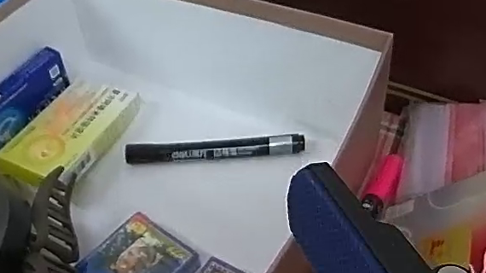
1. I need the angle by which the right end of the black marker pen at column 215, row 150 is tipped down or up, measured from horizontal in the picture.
Up by 4°
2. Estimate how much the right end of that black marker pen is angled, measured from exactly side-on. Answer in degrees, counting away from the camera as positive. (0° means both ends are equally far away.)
-6
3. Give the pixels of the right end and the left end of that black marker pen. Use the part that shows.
column 305, row 142 and column 125, row 154
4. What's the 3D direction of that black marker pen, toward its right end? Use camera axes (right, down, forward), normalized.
[1.00, -0.07, -0.05]
